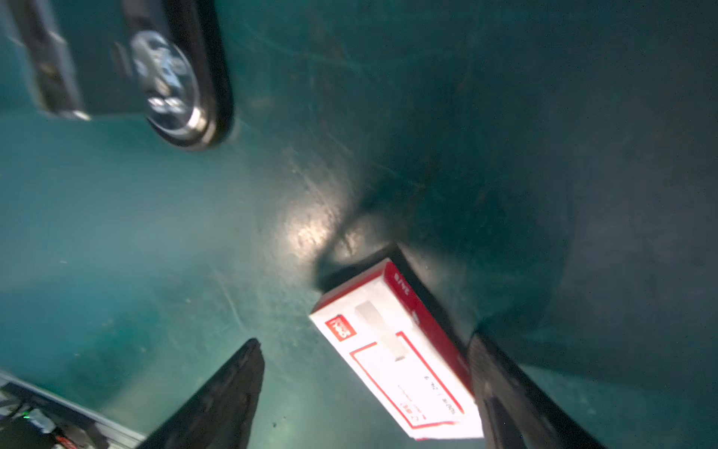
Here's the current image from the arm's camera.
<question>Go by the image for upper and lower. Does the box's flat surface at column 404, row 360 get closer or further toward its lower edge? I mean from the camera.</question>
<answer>further</answer>
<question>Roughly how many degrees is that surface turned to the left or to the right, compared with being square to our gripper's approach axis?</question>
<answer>to the left by 15°</answer>
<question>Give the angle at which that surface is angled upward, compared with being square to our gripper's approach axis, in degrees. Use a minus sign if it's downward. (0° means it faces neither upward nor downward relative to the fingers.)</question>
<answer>4</answer>
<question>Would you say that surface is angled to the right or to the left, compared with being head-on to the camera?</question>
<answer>to the left</answer>
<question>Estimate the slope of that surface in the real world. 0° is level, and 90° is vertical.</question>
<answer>3°</answer>
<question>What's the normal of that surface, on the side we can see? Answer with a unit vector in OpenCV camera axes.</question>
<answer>x=-0.26, y=0.43, z=-0.86</answer>
